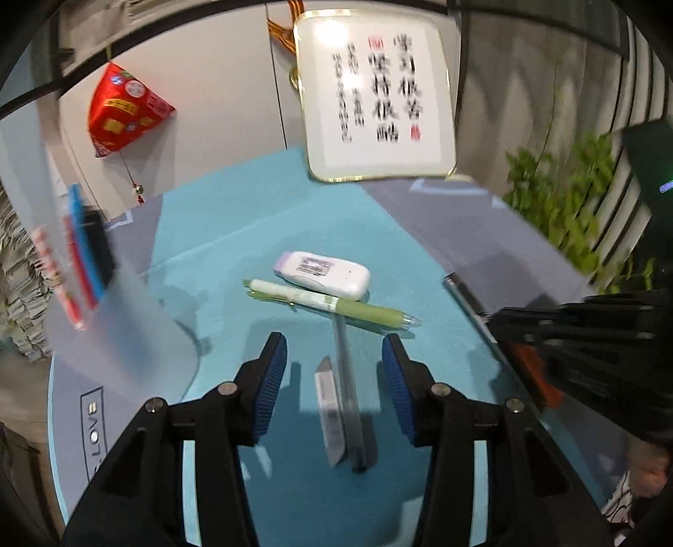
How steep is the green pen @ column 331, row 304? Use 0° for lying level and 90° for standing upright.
9 degrees.

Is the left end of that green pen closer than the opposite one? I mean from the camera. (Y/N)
N

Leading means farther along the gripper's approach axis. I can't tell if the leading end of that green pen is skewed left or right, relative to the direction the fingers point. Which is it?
Left.

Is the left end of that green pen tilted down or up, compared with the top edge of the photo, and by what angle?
12 degrees up.

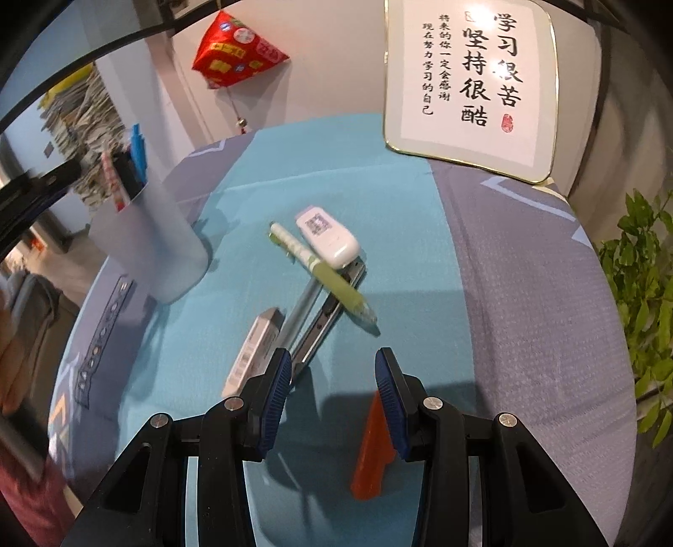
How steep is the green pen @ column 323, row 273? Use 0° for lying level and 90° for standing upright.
6 degrees.

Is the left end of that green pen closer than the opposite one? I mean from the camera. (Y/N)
N

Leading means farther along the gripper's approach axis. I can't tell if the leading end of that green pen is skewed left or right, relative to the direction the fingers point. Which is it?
Left.

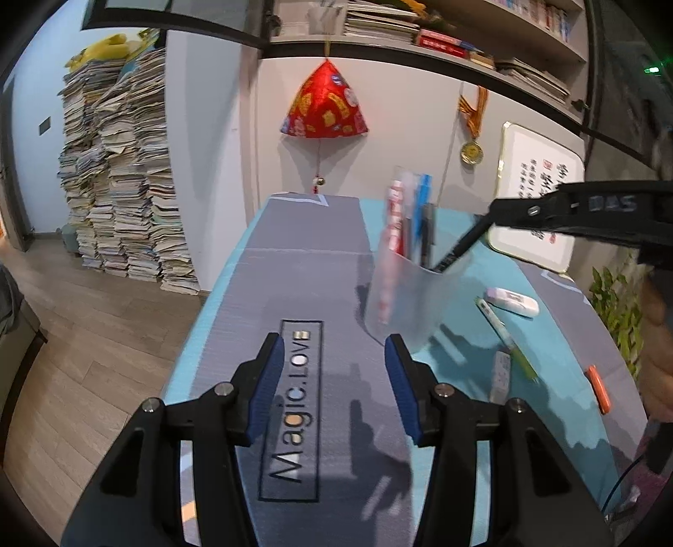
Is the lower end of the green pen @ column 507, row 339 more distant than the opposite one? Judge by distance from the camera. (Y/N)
N

